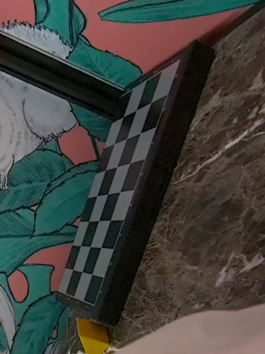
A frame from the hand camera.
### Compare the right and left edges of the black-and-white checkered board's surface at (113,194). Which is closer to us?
The right edge

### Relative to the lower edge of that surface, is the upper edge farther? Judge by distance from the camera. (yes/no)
Yes

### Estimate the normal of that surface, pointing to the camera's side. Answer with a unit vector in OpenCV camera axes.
(-0.82, -0.37, -0.44)

